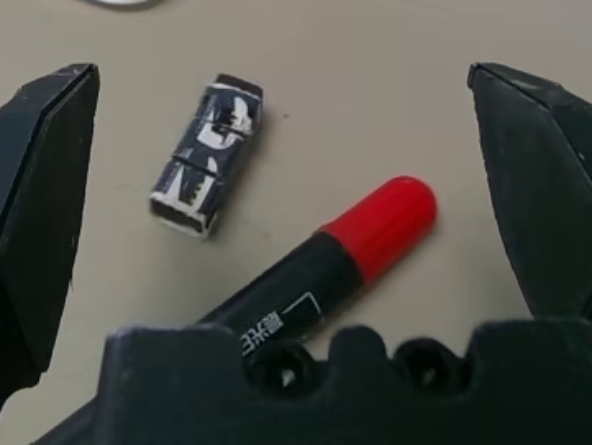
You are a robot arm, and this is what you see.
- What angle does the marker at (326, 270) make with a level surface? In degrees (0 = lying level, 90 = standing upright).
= 3°.
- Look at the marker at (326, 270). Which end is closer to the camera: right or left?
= The left end.
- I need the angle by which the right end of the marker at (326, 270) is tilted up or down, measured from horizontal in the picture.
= Up by 37°.
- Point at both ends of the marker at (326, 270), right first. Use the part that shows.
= (431, 191) and (217, 352)
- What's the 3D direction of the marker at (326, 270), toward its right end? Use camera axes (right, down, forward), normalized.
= [0.76, -0.52, 0.39]
